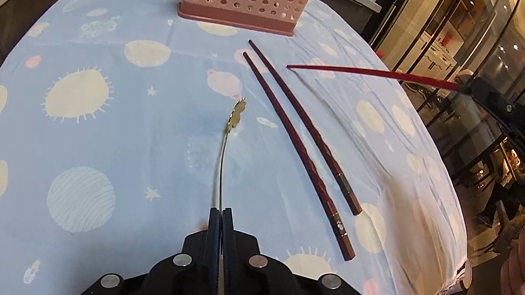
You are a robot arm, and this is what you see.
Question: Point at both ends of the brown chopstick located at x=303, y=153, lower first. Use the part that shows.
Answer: x=350, y=259 and x=243, y=52

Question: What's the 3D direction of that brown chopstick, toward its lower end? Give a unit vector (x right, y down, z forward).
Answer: [0.38, 0.82, -0.43]

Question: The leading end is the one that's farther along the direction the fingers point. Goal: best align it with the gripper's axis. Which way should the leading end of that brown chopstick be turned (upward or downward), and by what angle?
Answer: Turn it 45 degrees down

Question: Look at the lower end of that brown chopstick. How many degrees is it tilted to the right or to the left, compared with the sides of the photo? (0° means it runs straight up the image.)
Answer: 27 degrees right

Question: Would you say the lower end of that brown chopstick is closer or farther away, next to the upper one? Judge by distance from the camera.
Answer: Closer

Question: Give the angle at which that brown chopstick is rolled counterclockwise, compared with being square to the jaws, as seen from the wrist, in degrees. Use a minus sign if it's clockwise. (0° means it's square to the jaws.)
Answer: 24

